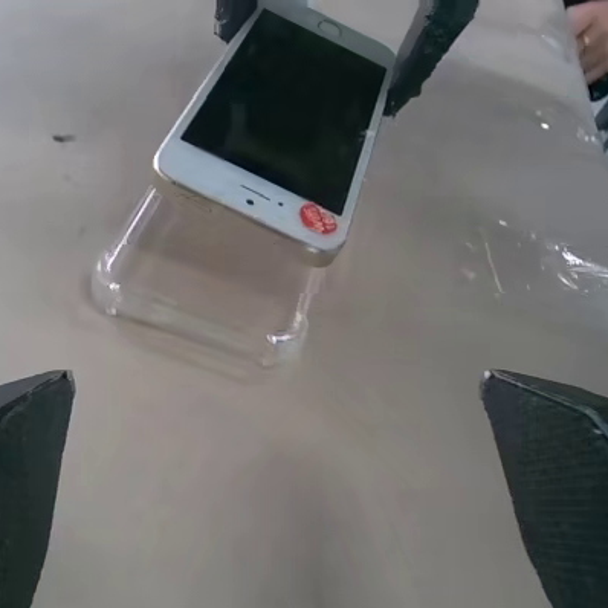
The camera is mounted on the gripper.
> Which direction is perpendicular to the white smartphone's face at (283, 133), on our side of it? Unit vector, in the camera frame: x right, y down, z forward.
[0.34, -0.59, -0.73]
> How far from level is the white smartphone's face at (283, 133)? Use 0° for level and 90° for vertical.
8 deg
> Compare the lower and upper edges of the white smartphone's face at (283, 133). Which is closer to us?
Lower
